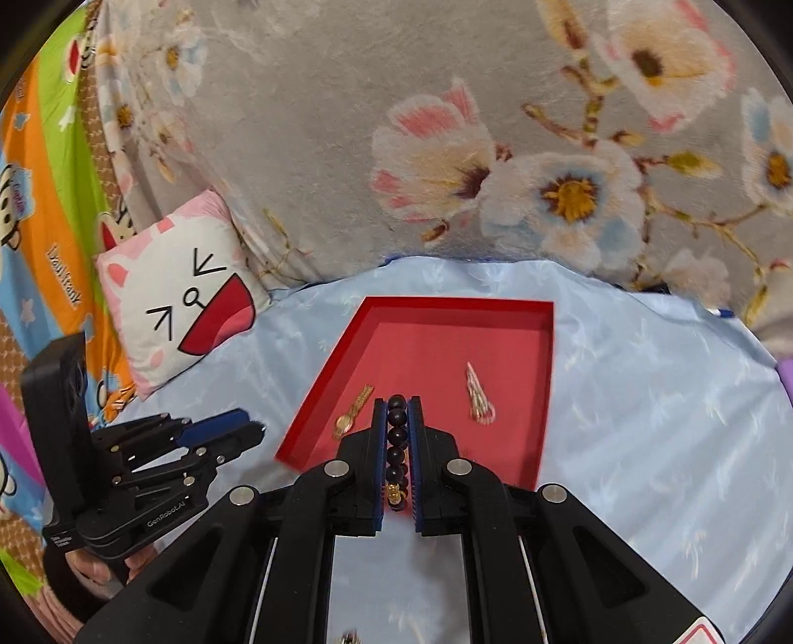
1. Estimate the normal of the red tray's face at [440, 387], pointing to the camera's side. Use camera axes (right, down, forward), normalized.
[-0.31, -0.68, -0.66]
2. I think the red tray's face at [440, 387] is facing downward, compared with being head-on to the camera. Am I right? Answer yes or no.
no
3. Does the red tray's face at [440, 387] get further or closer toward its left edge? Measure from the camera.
further
